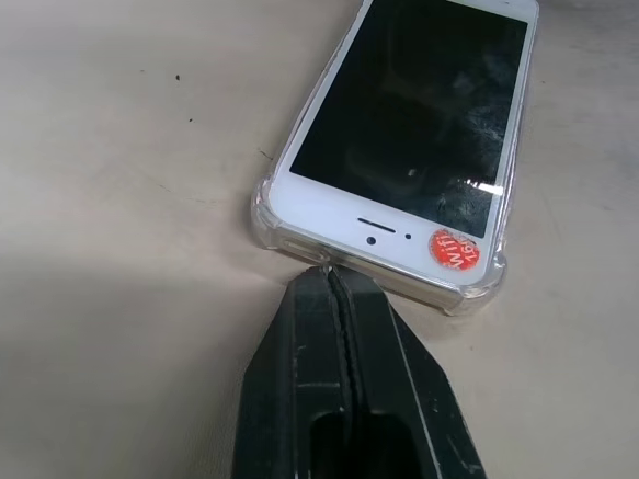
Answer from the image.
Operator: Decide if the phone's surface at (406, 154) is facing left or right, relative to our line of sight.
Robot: Right.
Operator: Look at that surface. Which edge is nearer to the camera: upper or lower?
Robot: Lower.
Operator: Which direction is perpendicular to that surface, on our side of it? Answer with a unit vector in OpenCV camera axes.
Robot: [0.15, -0.48, -0.86]
